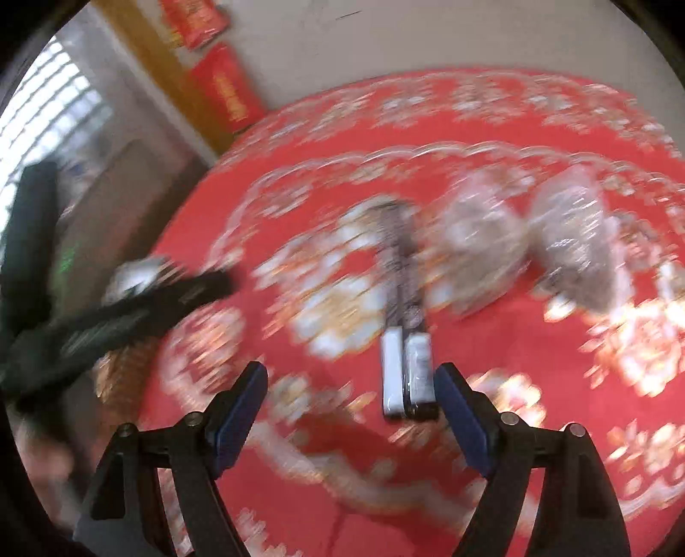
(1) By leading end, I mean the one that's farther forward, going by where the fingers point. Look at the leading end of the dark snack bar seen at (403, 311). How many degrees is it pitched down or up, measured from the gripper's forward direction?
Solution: up by 42 degrees
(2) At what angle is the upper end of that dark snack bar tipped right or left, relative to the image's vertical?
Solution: left by 5 degrees
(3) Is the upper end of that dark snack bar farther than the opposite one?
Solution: yes
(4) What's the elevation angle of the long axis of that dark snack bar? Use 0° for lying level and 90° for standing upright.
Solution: 3 degrees
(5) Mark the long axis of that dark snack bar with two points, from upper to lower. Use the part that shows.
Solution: (389, 200) and (410, 422)
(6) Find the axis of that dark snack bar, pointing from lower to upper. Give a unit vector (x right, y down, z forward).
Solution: (0.04, -0.80, 0.59)
